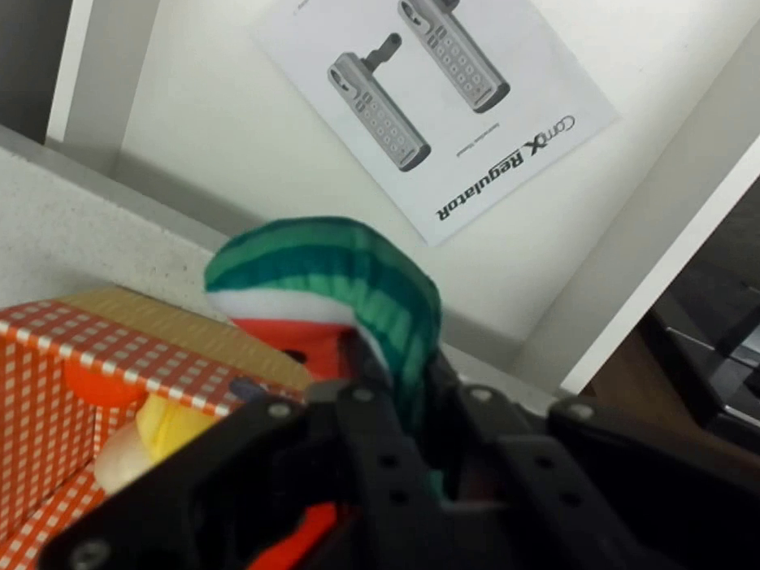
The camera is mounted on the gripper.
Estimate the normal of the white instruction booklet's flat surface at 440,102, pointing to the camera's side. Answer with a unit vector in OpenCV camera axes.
[-0.11, 0.38, -0.92]
